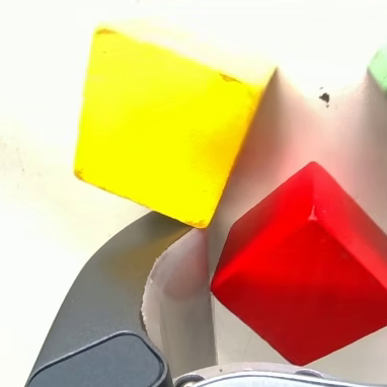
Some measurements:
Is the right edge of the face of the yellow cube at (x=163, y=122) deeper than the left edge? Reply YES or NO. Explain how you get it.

Normal (right, down, forward): (-0.24, 0.39, -0.89)
Result: NO

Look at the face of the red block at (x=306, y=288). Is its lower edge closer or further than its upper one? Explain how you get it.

Normal (right, down, forward): (-0.25, 0.39, -0.89)
Result: further

